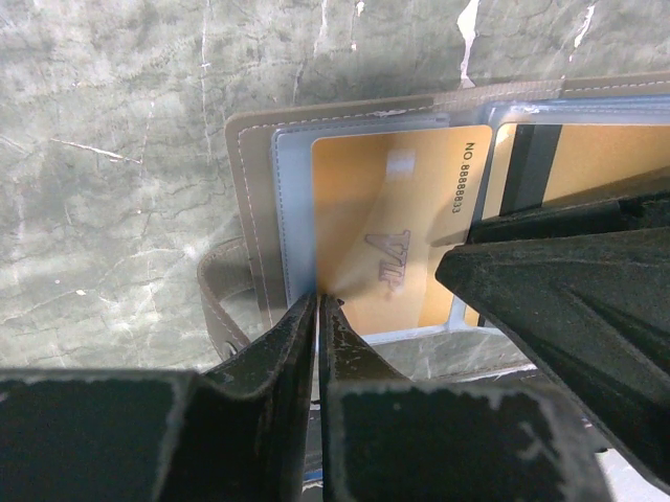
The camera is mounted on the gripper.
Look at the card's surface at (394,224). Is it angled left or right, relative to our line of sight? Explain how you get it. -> Normal (right, down, forward): x=0.12, y=0.56, z=-0.82
Result: right
